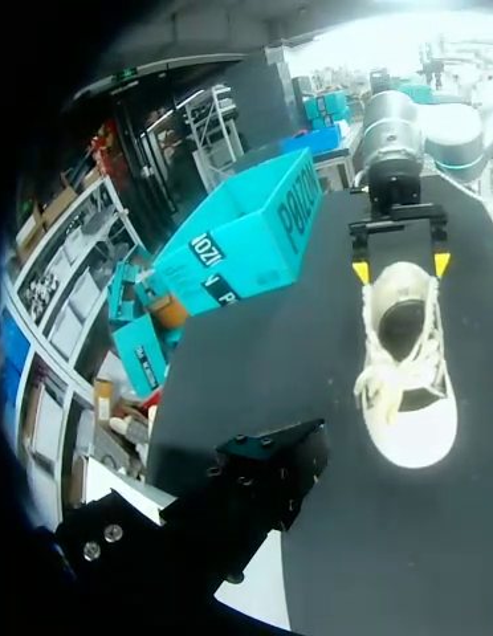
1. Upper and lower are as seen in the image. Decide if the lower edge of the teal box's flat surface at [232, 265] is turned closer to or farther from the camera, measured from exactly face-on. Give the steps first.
Normal (right, down, forward): x=-0.21, y=0.75, z=-0.63
Result: Farther
